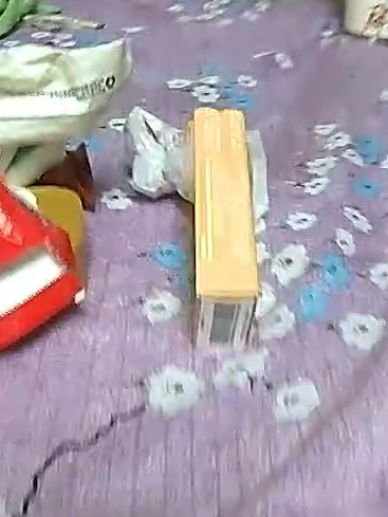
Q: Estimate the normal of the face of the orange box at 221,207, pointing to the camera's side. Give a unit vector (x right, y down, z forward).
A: [0.09, -0.56, -0.83]
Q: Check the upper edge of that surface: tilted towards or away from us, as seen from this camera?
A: Away
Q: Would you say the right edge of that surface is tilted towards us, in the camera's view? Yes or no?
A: No
